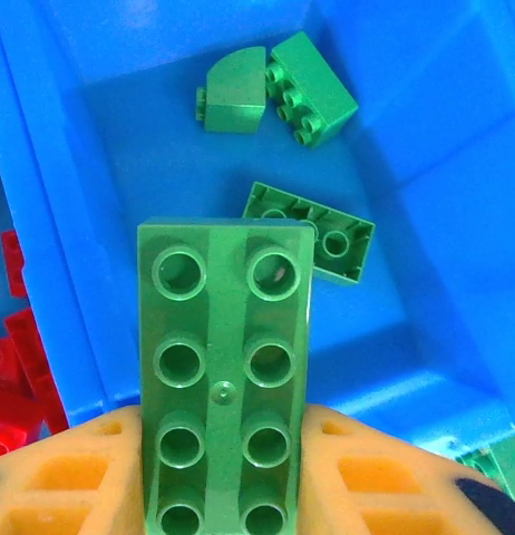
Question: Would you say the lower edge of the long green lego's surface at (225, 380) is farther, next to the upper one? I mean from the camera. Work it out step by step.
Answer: Normal (right, down, forward): [0.07, 0.11, -0.99]
Result: Yes.

